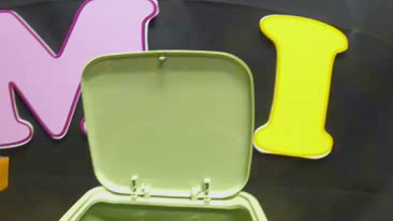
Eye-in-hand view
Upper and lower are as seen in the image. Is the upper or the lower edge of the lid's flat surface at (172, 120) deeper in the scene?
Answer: the lower edge
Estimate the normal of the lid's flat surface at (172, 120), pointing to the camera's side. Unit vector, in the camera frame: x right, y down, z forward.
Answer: [-0.05, 0.16, -0.99]
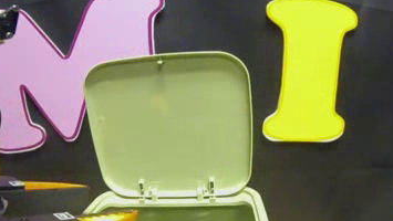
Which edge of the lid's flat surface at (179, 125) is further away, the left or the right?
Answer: the left edge
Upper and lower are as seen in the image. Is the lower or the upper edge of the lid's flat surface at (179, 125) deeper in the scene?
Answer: the lower edge
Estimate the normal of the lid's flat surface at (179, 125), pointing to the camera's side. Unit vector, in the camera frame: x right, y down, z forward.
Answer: [-0.09, 0.23, -0.97]
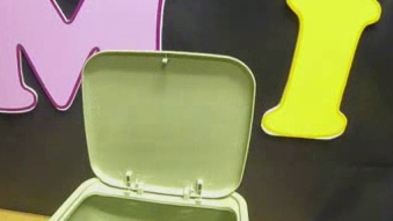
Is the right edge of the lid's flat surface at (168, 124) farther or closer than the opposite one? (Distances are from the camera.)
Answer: closer
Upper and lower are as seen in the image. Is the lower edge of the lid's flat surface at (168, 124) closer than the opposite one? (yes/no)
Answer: no
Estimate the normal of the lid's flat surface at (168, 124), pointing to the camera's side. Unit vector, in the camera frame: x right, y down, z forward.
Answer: [-0.13, 0.35, -0.93]
